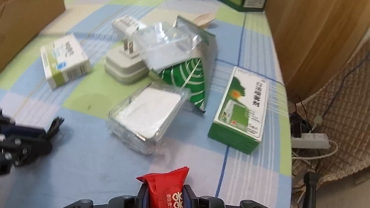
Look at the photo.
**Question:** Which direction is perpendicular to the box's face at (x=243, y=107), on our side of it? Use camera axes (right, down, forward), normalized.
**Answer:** (0.12, -0.66, -0.74)

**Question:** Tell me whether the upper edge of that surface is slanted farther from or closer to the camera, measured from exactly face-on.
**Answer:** farther

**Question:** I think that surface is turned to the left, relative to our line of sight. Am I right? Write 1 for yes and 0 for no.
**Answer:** 0

